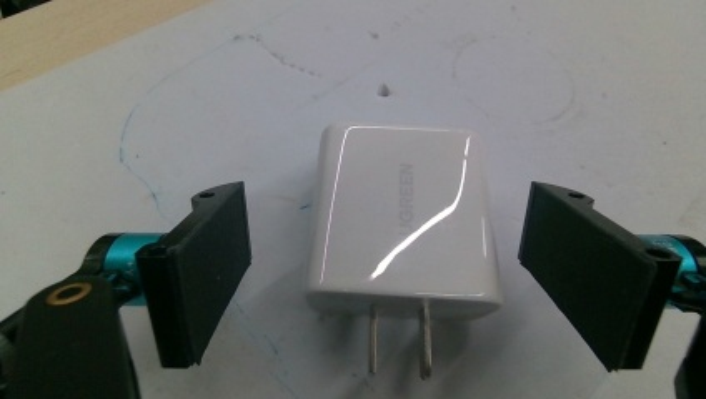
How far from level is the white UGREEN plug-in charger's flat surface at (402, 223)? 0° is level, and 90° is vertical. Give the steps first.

Normal (right, down, forward): x=0.01, y=-0.40, z=-0.92
Up: x=0.02, y=-0.46, z=-0.89
Result: 4 degrees

